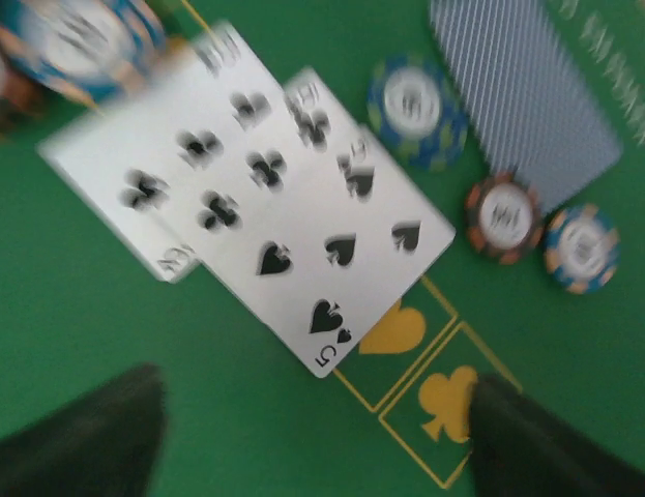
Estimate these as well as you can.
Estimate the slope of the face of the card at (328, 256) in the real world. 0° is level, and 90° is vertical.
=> 0 degrees
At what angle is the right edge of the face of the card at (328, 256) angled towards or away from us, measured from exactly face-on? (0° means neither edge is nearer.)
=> 17 degrees away
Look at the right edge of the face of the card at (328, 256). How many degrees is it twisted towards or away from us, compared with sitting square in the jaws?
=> 16 degrees away
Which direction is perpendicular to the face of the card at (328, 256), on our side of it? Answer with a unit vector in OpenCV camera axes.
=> (0.27, -0.10, -0.96)
